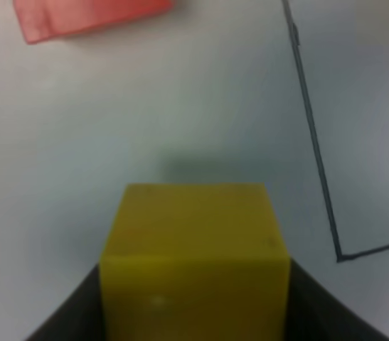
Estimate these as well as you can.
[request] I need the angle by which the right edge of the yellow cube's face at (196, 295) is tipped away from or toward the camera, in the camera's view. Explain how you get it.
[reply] Normal (right, down, forward): (0.03, 0.23, -0.97)
Result: Away from the camera by 2°
